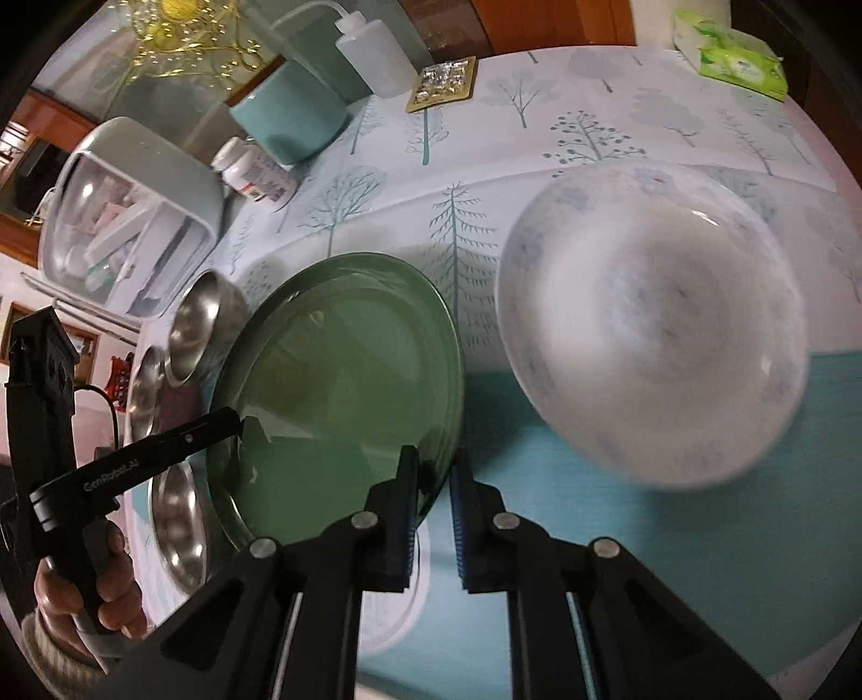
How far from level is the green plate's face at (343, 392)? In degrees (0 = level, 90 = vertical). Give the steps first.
Normal (right, down, forward): x=-0.45, y=-0.26, z=-0.85
Up: x=-0.40, y=-0.27, z=-0.88
Result: 3°
